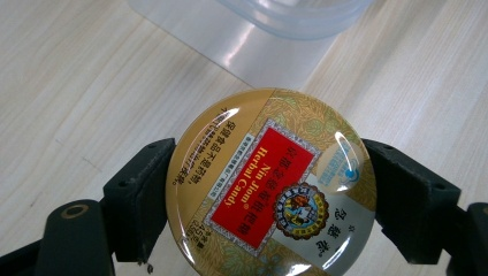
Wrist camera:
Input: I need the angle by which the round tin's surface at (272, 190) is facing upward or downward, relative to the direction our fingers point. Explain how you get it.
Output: Normal (right, down, forward): (0.00, -0.12, -0.99)
Fingers: (0.00, -0.30, 0.95)
Result: upward by 25°
